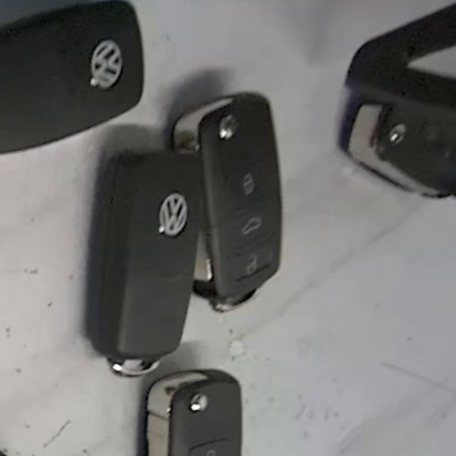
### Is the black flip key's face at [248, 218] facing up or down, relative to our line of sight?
Down.

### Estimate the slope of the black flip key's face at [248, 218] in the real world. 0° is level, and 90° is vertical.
8°.

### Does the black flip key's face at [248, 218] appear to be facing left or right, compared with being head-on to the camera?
Right.

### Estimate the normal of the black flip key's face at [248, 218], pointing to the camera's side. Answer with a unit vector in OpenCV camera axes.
[0.77, 0.18, -0.61]

